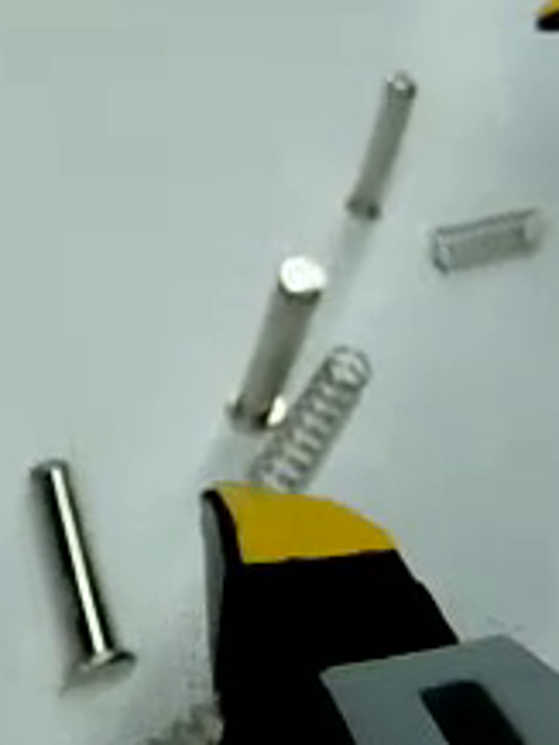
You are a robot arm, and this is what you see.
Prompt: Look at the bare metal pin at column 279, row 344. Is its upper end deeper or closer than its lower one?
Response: Closer.

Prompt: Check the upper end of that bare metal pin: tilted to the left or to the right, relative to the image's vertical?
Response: Right.

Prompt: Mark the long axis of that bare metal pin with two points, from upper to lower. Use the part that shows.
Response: column 306, row 258 and column 248, row 429

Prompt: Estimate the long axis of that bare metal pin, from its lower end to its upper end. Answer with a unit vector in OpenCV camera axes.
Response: (0.21, -0.59, -0.78)

